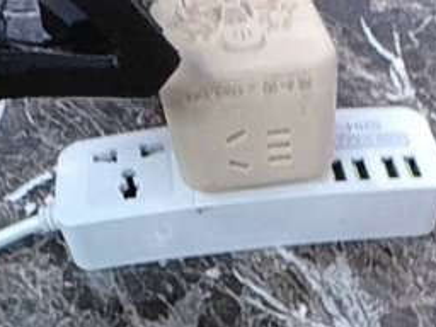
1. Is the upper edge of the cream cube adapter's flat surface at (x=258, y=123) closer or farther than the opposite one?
Closer
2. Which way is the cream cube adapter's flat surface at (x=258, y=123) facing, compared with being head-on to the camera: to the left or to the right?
To the right
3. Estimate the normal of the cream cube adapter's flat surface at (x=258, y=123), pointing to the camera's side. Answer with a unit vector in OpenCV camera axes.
[0.10, 0.70, -0.71]
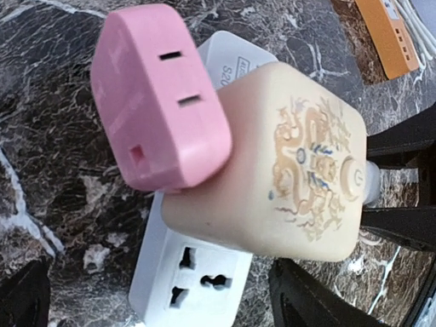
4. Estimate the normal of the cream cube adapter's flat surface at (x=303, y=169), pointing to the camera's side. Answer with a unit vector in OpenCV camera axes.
[0.49, -0.08, -0.87]
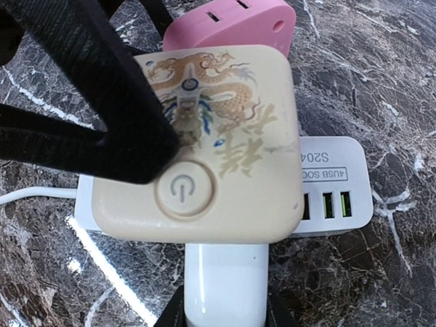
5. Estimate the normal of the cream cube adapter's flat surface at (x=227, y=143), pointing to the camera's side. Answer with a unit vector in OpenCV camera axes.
[-0.12, -0.26, -0.96]
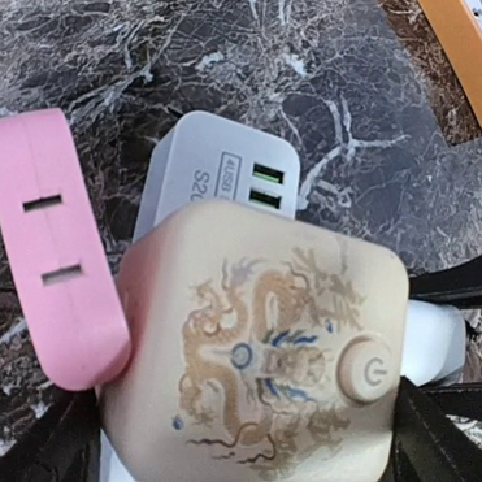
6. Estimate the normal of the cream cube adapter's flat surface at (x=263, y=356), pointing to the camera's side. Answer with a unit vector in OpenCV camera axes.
[0.39, -0.17, -0.91]
